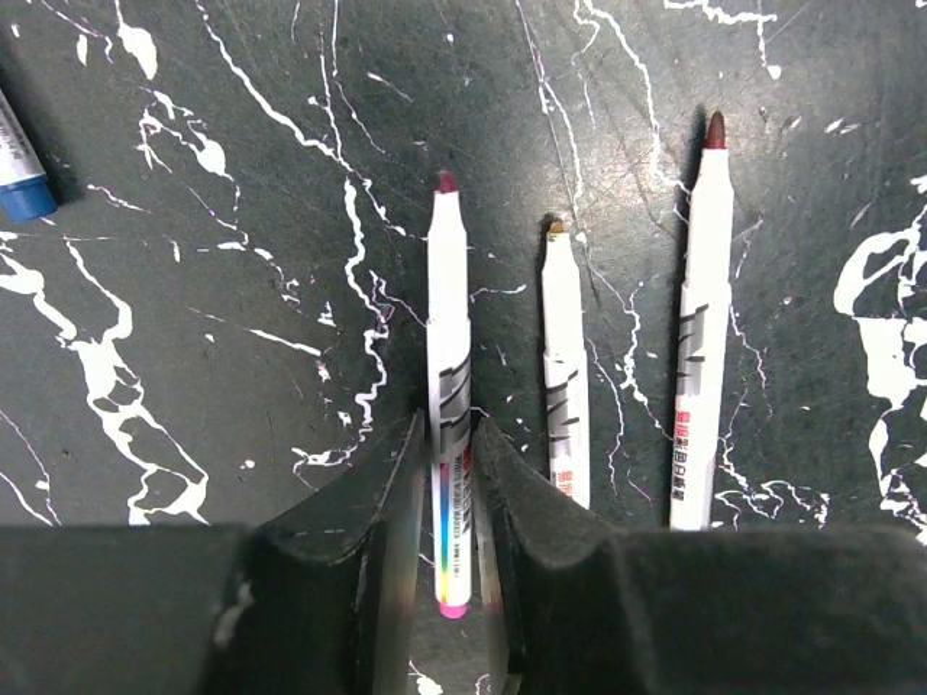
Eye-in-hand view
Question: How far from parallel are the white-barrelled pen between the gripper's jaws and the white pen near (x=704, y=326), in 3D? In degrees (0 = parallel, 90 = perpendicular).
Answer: 8°

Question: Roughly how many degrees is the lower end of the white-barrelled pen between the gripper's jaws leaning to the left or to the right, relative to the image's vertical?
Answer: 1° right

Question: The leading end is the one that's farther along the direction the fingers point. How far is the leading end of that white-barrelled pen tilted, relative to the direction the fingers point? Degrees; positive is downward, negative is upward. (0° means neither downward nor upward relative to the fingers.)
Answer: -62

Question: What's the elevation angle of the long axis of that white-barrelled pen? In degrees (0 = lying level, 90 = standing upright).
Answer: 8°

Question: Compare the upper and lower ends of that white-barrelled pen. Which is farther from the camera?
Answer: Lower

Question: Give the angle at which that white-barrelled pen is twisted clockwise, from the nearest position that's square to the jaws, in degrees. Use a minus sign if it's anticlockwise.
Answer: -1

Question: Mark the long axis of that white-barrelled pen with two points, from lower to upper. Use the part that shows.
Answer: (x=453, y=617) and (x=444, y=172)

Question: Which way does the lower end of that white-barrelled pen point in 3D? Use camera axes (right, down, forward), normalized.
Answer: (0.01, 0.93, 0.36)

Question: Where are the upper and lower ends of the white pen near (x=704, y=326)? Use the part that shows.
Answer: (x=718, y=112) and (x=688, y=531)

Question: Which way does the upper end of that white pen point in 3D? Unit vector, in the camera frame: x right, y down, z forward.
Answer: (-0.12, -0.89, -0.43)

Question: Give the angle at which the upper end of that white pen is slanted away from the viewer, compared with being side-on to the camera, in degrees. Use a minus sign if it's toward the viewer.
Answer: -27

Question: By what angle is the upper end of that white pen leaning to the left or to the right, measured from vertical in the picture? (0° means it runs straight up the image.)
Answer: 4° right

